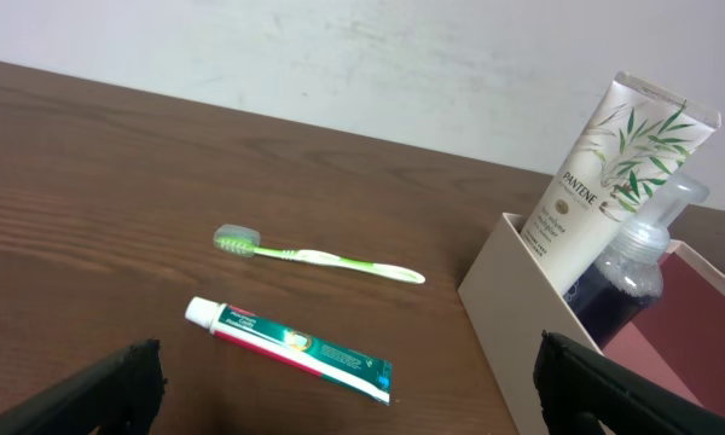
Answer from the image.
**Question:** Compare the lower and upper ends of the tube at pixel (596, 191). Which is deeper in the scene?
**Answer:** the lower end

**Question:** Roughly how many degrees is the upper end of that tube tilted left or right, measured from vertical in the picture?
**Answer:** right by 35 degrees

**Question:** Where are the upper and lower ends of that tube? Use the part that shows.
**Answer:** (670, 87) and (535, 278)

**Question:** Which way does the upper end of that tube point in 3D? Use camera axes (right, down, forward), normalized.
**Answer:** (0.32, -0.82, -0.46)

